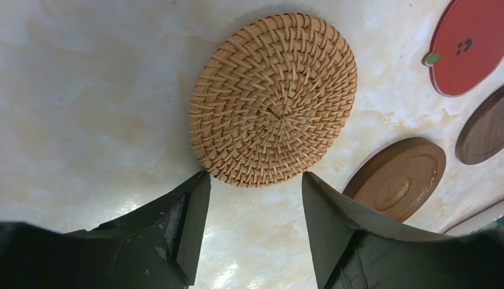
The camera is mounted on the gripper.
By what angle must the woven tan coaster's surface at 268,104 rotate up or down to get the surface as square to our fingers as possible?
Turn it down by 18 degrees.

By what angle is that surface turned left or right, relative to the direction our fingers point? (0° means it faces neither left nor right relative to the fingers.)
Right by 20 degrees.

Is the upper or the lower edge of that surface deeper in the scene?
The lower edge.

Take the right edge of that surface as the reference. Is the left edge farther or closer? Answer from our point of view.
Closer.

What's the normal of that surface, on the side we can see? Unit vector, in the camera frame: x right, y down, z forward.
[0.32, 0.50, -0.81]

